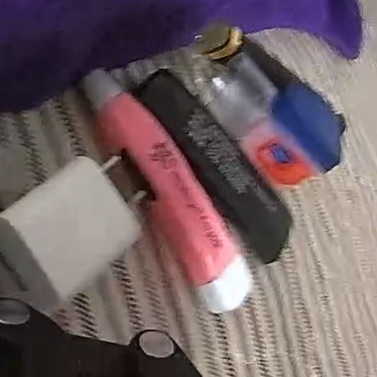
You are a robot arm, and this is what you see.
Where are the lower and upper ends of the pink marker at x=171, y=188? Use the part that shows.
x=233, y=311 and x=95, y=71
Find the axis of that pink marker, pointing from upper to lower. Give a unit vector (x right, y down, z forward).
x=0.55, y=0.83, z=0.13
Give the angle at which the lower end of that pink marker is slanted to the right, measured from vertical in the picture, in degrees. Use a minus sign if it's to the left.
30
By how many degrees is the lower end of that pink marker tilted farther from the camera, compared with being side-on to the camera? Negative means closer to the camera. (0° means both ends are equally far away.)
7
